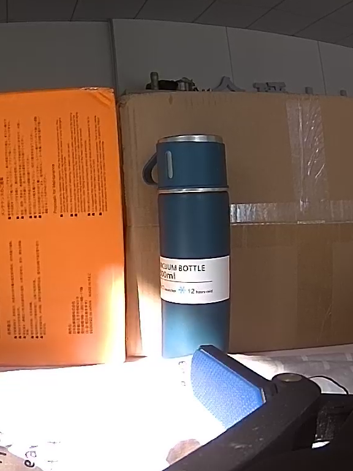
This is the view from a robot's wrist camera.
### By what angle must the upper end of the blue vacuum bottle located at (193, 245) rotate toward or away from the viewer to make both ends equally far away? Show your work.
Ends: upper (183, 135); lower (197, 356)
Axis, lower to upper (right, down, forward): (-0.07, -1.00, -0.05)
Result: turn it away from the viewer by 4 deg

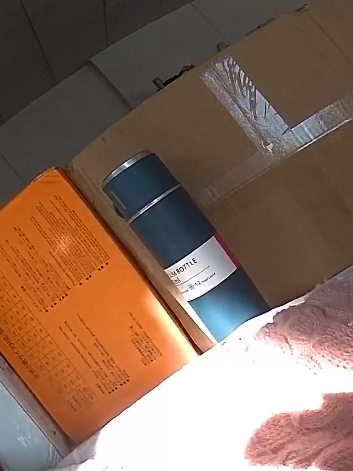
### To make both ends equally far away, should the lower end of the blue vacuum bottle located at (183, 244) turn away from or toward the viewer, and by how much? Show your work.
Ends: lower (242, 327); upper (122, 163)
Axis, upper to lower (right, down, forward): (0.58, 0.81, 0.01)
Result: turn it toward the viewer by 2 deg

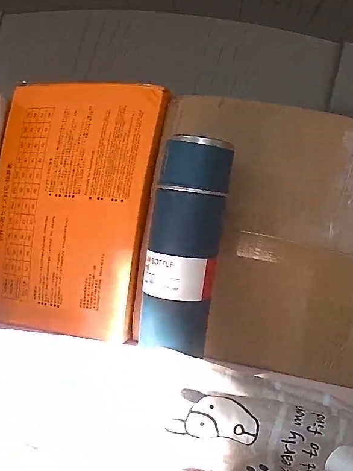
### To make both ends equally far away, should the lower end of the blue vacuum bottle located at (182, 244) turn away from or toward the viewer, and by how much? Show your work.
Ends: lower (173, 354); upper (197, 136)
Axis, upper to lower (right, down, forward): (-0.09, 0.99, 0.07)
Result: turn it toward the viewer by 6 deg

